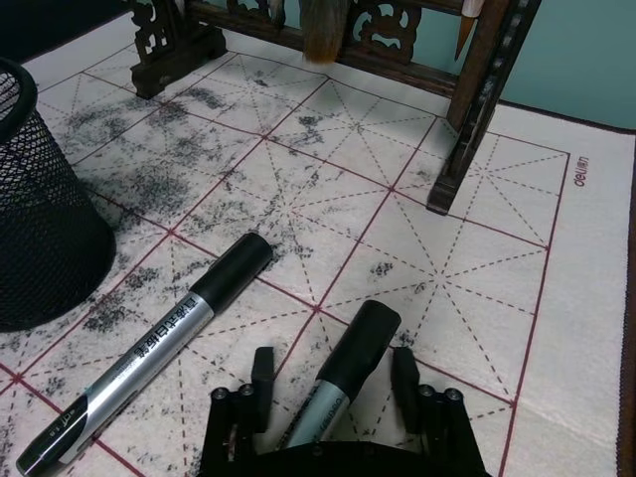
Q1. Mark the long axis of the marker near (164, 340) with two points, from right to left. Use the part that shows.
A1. (265, 241) and (23, 475)

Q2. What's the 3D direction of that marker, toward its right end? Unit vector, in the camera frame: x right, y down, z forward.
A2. (0.58, -0.62, 0.53)

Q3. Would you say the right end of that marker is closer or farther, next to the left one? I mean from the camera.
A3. farther

